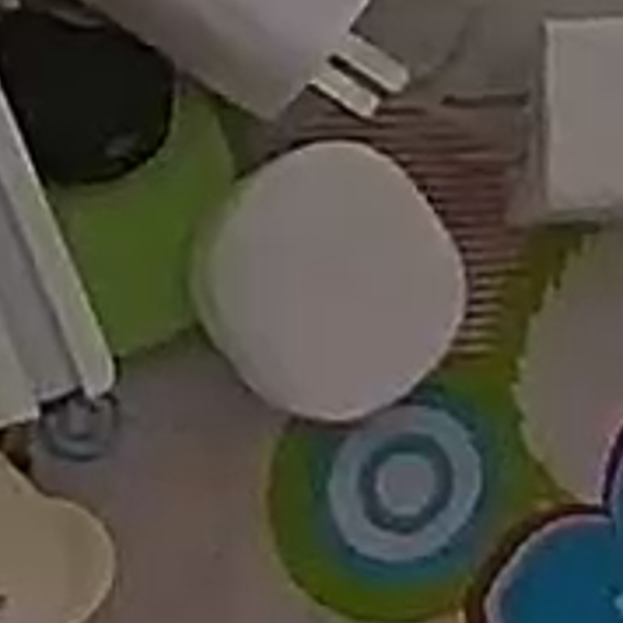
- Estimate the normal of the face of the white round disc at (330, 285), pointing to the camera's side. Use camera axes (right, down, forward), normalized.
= x=0.45, y=0.00, z=-0.89
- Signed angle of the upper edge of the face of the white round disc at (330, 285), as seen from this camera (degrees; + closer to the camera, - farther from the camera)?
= -1
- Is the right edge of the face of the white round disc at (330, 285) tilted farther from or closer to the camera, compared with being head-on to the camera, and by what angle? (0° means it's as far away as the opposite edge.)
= farther from the camera by 27°
